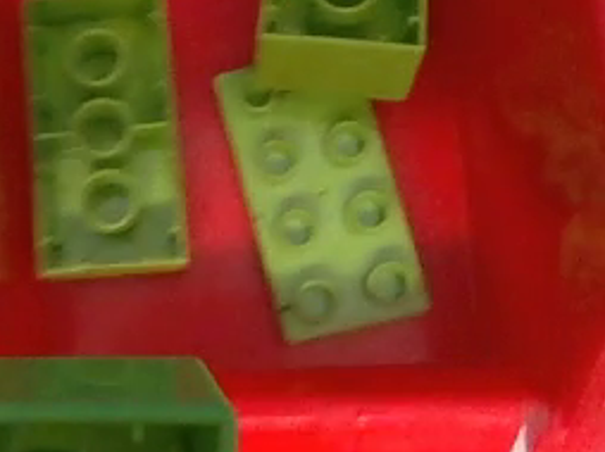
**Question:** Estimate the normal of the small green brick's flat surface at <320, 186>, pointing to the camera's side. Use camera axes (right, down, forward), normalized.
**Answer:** x=0.05, y=-0.09, z=-0.99

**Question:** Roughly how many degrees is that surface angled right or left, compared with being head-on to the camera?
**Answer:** right by 4°

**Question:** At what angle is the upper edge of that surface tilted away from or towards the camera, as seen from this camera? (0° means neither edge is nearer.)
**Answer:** away by 8°

